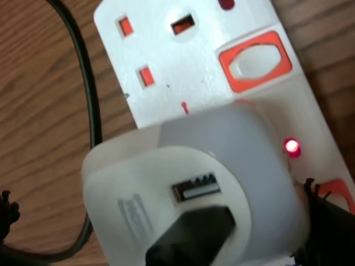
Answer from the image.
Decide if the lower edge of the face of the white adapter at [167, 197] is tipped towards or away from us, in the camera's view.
away from us
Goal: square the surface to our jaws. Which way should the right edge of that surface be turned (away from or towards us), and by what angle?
turn it away from us by 25 degrees
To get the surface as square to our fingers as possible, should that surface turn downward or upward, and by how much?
turn it downward by 18 degrees
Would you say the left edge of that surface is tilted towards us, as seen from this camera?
no
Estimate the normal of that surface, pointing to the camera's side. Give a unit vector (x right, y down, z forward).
x=-0.37, y=0.21, z=-0.91
